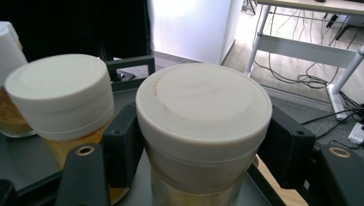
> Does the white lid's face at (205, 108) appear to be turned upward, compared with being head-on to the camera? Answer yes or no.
yes
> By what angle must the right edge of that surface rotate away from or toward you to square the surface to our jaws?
turn it 2 deg toward me
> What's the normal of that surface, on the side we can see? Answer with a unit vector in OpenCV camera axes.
x=0.04, y=-0.74, z=-0.67
